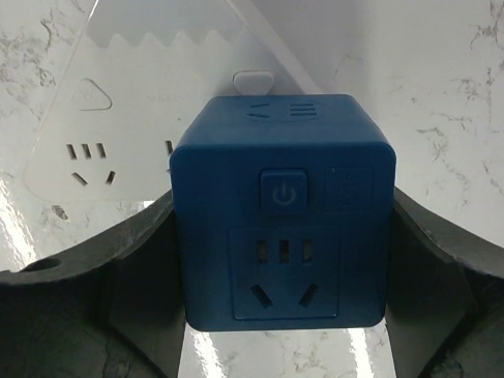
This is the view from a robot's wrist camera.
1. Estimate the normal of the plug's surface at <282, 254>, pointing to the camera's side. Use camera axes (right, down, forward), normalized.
(-0.06, 0.38, -0.92)
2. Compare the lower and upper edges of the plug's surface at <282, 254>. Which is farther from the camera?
Lower
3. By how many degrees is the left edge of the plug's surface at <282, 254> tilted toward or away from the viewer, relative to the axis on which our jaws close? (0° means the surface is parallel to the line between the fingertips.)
Toward by 1°
